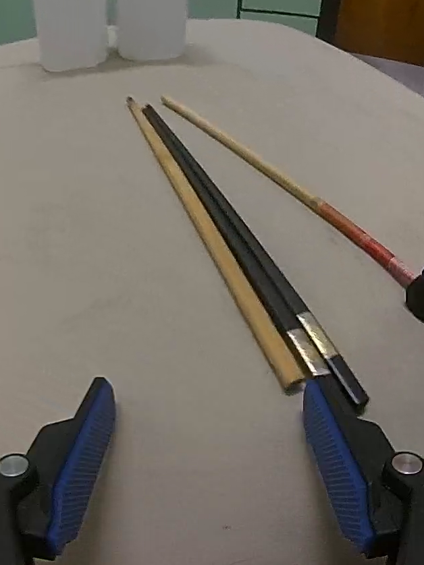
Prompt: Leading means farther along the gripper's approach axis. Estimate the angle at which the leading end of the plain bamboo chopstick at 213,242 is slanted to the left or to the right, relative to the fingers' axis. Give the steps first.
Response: Ends: upper 128,97; lower 297,387
Axis, lower to upper (right, down, forward): (-0.37, -0.70, 0.61)
Fingers: (-0.02, -0.28, 0.96)
Result: 24° left.

